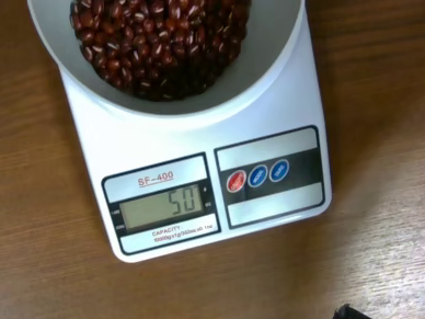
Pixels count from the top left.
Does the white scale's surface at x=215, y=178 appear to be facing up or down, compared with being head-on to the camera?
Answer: down
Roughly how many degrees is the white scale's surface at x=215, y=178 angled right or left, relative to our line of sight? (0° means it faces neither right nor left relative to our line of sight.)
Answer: 12° right
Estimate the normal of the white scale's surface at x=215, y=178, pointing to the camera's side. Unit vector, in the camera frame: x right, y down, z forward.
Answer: [0.20, 0.15, -0.97]
